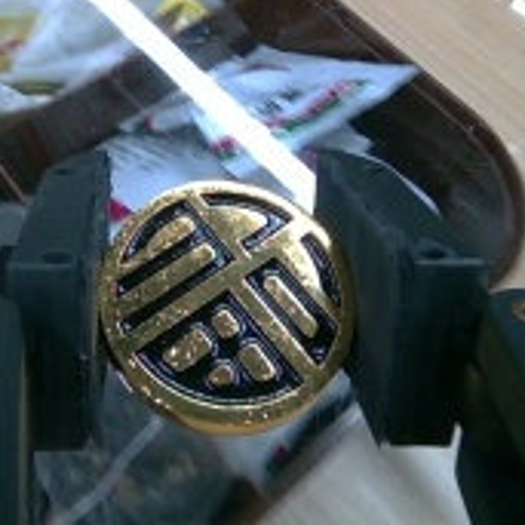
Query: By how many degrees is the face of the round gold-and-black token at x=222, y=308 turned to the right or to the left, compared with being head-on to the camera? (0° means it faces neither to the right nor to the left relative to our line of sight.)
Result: to the right by 3°
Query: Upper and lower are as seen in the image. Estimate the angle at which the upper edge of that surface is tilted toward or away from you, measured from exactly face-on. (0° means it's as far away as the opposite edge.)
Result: away from me by 20°
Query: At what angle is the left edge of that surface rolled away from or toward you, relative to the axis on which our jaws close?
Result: away from me by 3°
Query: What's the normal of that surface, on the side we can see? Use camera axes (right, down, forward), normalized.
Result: [0.09, -0.41, -0.91]
